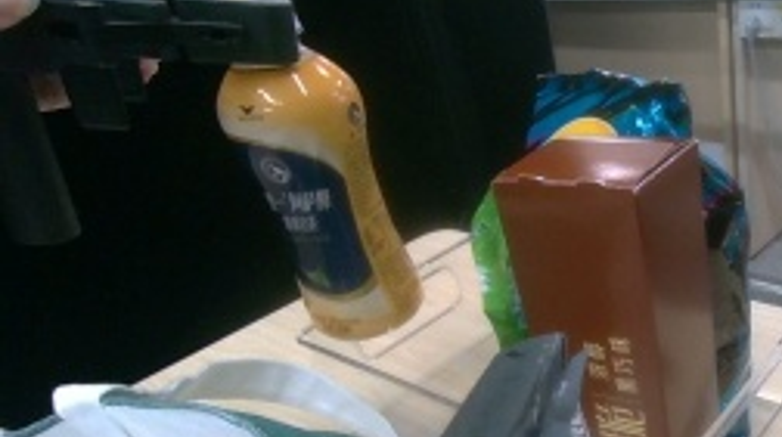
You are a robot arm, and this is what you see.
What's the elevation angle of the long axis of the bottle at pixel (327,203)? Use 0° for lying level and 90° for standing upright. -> 88°
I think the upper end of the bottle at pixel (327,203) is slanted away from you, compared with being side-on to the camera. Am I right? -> no
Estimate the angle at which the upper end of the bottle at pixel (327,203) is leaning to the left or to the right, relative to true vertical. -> 0°
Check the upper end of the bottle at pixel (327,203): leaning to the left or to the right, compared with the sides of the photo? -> left
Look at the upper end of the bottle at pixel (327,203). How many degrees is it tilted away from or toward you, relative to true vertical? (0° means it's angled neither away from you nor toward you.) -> away by 2°
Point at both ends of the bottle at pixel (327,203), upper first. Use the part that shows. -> (270,53) and (378,335)
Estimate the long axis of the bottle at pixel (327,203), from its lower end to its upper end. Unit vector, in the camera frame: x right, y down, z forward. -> x=-0.27, y=-0.92, z=-0.30
